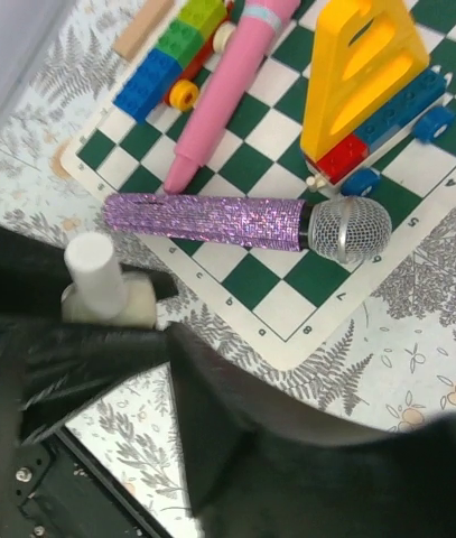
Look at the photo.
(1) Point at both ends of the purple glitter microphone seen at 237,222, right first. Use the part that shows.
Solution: 390,237 and 103,209
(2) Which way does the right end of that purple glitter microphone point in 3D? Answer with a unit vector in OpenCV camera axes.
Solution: (0.92, 0.15, -0.36)
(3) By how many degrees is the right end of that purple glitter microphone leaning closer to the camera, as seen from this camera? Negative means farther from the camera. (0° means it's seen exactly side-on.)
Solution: 22
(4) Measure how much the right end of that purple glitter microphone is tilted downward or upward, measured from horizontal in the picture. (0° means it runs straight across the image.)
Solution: 6 degrees down.
